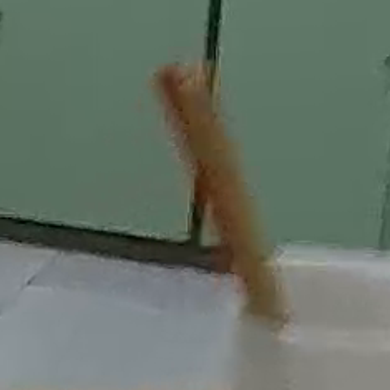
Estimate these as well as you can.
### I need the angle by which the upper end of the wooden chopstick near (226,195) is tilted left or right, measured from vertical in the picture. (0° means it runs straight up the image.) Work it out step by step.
Ends: upper (172,63); lower (277,328)
Result: left by 22 degrees

